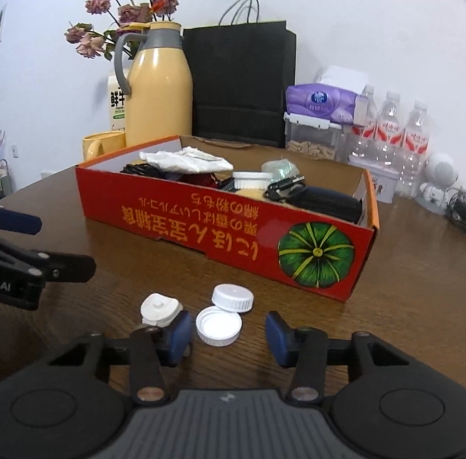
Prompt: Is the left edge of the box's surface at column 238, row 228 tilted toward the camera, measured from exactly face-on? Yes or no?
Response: No

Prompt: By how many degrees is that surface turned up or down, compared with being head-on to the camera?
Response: Down by 30 degrees

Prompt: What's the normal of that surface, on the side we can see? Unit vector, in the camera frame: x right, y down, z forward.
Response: (-0.42, 0.45, -0.79)

